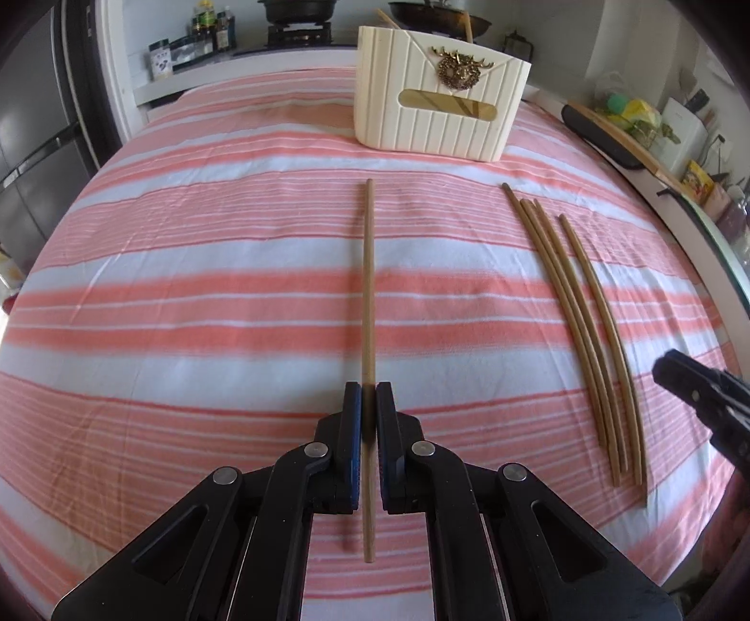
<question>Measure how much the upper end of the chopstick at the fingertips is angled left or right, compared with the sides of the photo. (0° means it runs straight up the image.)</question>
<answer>0°</answer>
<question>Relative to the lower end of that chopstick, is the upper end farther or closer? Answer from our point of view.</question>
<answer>farther</answer>
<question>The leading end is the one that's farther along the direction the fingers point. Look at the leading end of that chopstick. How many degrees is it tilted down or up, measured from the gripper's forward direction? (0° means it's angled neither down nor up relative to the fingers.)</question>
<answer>42° up</answer>
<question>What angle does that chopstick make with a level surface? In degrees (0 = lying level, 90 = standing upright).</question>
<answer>1°</answer>
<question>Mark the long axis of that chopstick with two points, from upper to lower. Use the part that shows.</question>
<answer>(368, 179) and (367, 562)</answer>
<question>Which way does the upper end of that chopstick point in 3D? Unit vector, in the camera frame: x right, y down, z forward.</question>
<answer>x=-0.01, y=-0.83, z=0.55</answer>
